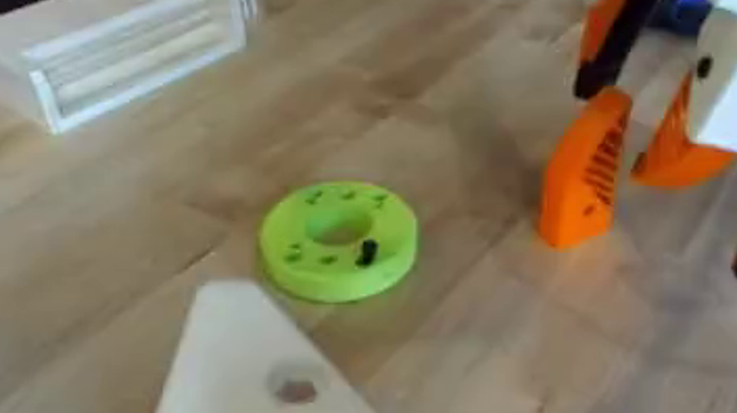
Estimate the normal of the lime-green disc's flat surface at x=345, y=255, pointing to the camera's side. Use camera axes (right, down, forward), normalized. x=-0.07, y=-0.79, z=-0.61
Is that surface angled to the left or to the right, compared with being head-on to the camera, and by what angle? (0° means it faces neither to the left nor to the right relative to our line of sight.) left by 8°
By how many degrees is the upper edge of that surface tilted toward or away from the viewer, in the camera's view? away by 49°
